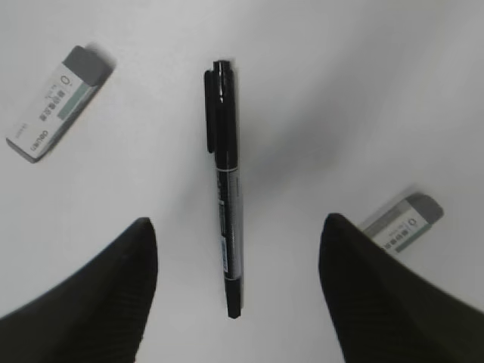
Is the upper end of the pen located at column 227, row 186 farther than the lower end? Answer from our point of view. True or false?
false

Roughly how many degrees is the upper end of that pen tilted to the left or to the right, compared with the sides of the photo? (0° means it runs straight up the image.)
4 deg to the left

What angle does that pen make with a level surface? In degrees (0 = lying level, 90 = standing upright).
1 deg

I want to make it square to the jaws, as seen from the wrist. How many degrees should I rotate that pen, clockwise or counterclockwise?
turn it 3 deg clockwise

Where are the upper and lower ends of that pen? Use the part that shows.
column 217, row 60 and column 236, row 317

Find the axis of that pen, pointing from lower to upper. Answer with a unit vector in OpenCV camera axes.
x=-0.05, y=-0.91, z=-0.41

